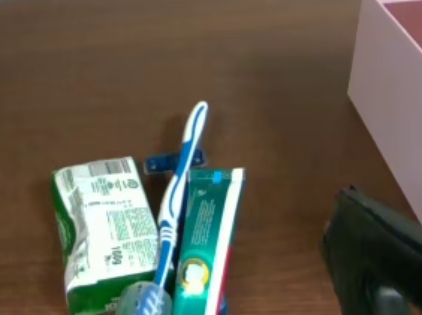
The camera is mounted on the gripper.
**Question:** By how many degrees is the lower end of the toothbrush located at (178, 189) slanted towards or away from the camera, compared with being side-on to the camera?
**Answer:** 45° towards the camera

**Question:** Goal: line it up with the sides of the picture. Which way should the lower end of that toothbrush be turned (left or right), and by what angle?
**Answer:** turn it 14° right

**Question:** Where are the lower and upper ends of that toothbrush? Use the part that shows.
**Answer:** (154, 285) and (199, 100)

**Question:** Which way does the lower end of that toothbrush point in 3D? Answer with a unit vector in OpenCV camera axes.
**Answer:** [-0.13, 0.66, -0.74]

